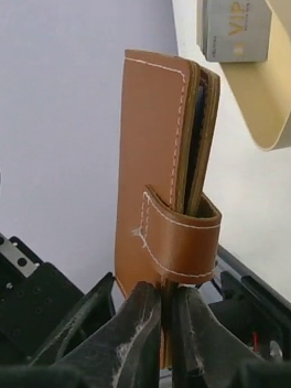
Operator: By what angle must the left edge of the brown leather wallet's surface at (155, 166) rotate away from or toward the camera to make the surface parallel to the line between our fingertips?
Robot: Turn it 67° toward the camera.
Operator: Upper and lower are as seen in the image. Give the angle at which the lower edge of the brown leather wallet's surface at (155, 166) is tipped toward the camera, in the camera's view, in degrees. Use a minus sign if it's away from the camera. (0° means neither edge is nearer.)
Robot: 3
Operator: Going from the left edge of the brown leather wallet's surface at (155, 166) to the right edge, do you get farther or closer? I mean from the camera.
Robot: Closer.
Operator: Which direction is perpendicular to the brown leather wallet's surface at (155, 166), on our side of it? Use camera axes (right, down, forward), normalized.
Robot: [-0.94, 0.00, -0.33]
